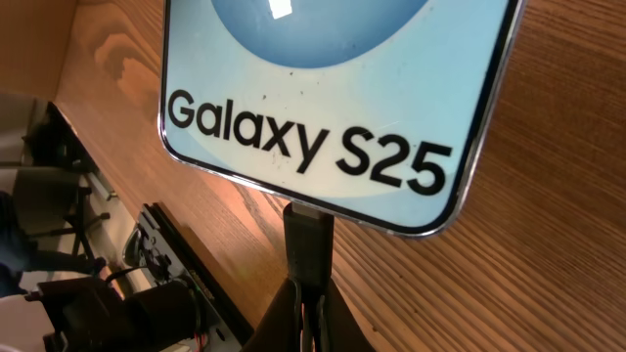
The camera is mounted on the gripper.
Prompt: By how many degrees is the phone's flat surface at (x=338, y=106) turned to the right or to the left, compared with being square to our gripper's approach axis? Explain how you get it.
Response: Normal (right, down, forward): [-0.43, 0.17, -0.89]
Fingers: [0.00, -0.42, 0.91]
Result: to the left by 26 deg

